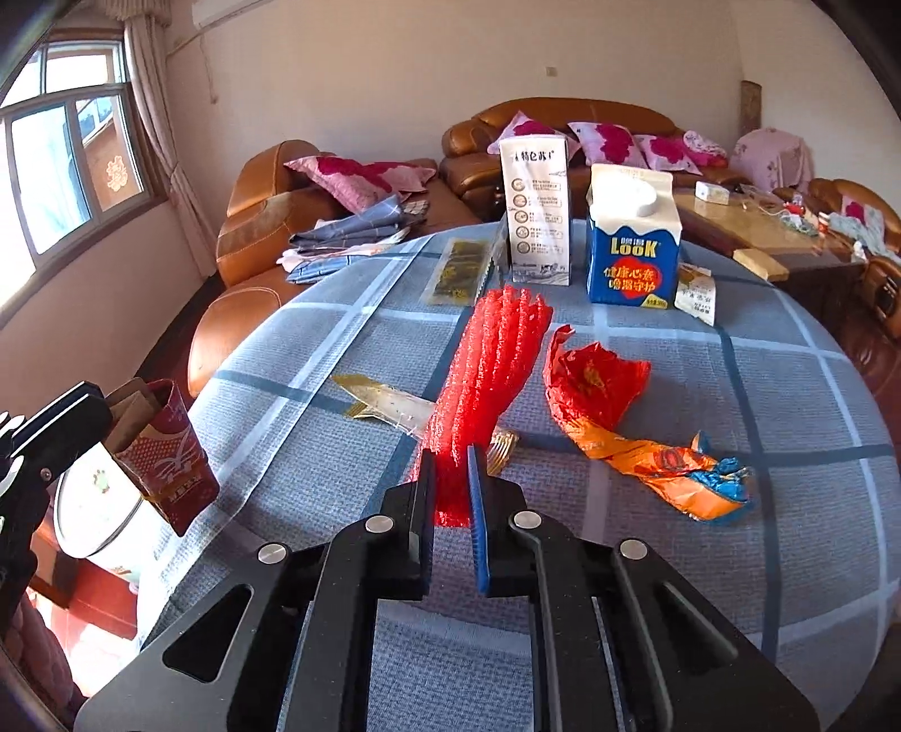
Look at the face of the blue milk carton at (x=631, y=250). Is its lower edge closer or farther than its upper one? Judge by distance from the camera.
Farther

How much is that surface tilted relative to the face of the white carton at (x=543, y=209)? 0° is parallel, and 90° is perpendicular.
6 degrees

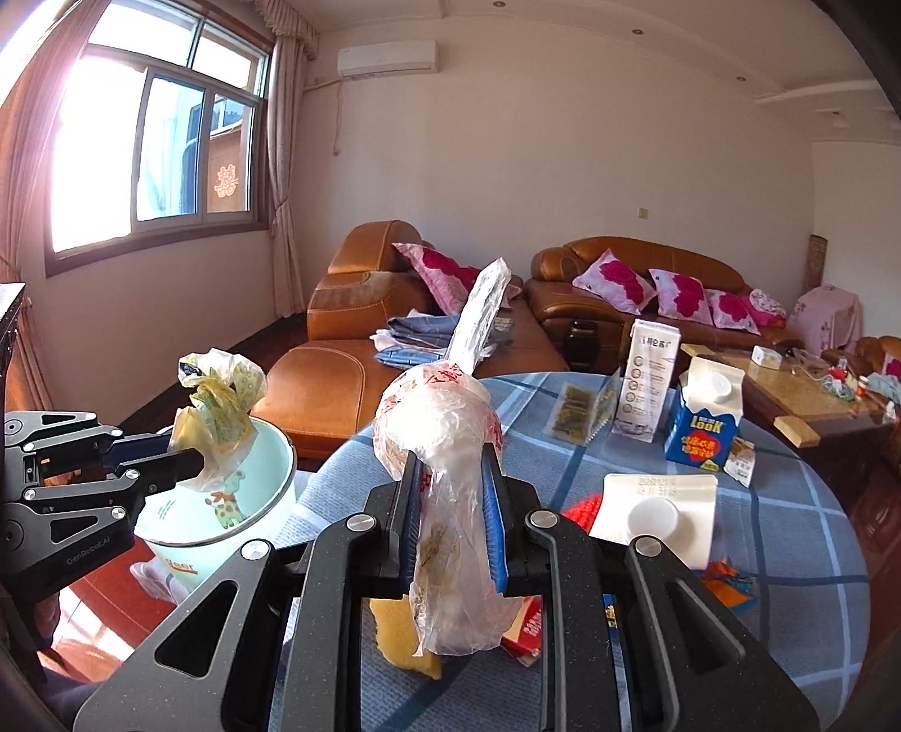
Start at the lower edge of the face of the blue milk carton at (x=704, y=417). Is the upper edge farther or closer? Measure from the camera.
Closer

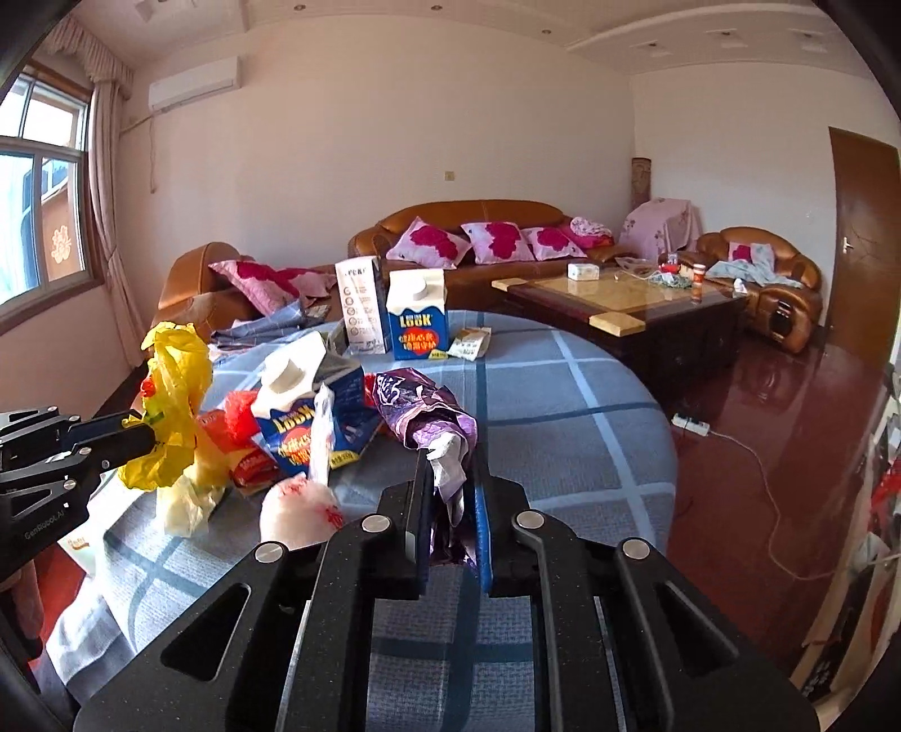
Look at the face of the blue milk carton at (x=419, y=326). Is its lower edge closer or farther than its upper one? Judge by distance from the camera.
Farther

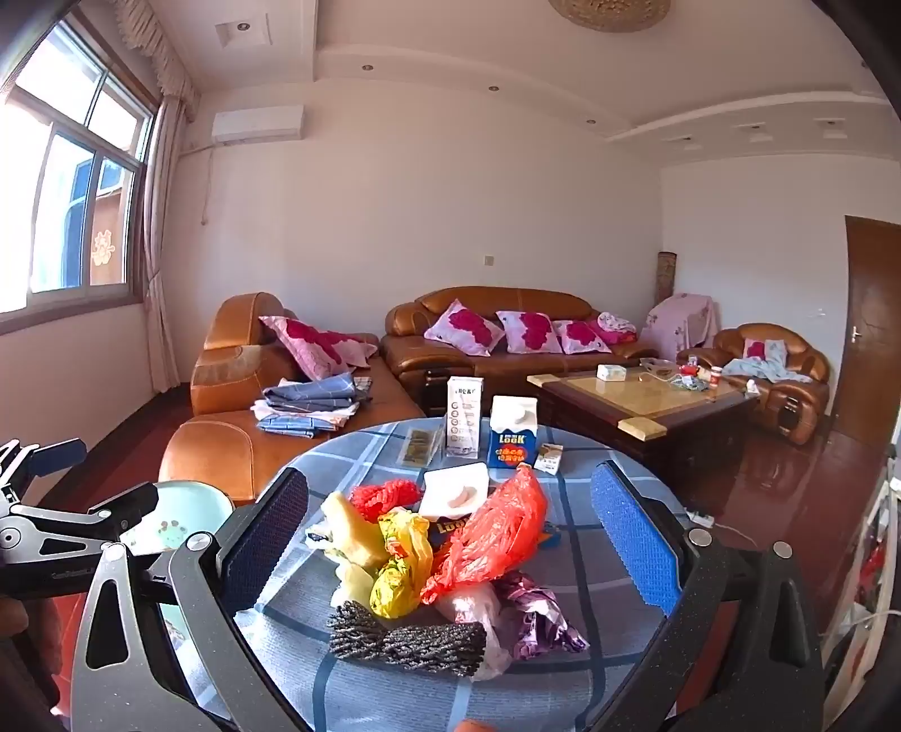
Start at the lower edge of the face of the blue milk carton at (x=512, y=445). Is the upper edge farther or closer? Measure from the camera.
Closer

